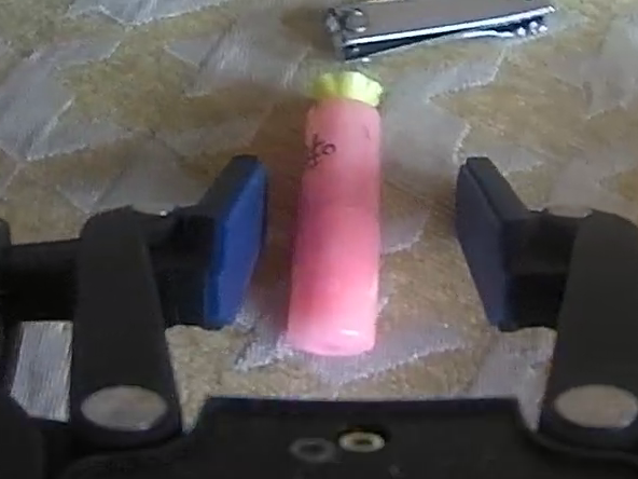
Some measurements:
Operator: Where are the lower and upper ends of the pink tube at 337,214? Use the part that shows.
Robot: 333,357 and 342,71
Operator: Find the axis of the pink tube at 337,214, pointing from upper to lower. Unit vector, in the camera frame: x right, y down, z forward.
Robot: (-0.04, 0.94, -0.35)
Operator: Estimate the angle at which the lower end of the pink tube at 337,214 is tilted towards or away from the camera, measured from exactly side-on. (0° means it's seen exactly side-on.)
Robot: 23° towards
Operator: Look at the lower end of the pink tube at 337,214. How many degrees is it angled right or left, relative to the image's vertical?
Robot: 2° left
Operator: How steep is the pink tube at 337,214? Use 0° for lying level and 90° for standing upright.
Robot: 3°
